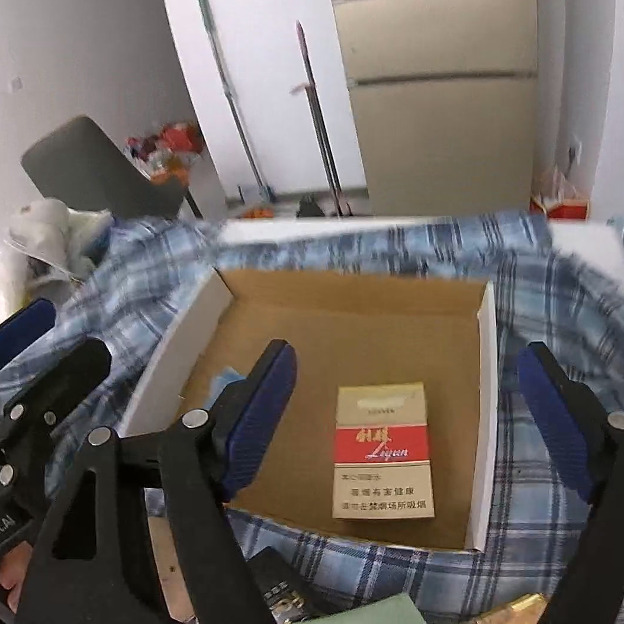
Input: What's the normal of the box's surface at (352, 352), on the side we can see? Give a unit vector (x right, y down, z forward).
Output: x=-0.27, y=-0.61, z=-0.74
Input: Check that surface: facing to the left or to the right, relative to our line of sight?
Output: left
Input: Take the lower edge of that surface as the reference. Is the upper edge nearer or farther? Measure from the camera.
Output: farther
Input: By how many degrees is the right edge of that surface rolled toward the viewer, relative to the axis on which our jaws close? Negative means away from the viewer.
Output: 5
